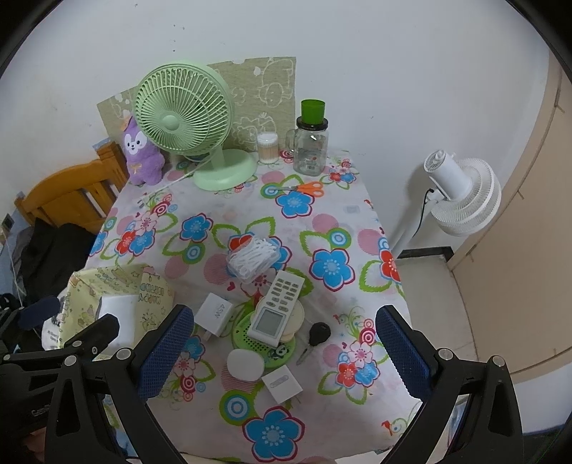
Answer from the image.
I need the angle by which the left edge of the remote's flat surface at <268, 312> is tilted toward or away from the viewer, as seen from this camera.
toward by 1°
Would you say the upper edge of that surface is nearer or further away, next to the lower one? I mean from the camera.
further away
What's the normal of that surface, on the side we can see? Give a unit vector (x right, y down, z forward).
[0.08, -0.73, -0.67]
